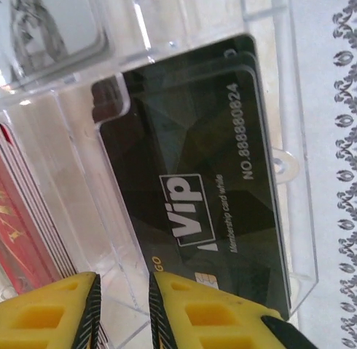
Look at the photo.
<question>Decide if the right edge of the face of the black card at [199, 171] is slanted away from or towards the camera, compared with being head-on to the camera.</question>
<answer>towards</answer>
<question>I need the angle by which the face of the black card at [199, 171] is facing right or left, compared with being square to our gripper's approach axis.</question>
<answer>32° left</answer>
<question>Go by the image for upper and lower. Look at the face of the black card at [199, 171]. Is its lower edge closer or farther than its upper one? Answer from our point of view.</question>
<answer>farther</answer>
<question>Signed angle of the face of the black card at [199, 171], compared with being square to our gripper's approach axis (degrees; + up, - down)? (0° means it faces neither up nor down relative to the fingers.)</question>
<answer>-5</answer>
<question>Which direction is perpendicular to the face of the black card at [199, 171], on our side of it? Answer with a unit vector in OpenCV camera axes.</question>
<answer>x=-0.38, y=0.42, z=-0.82</answer>
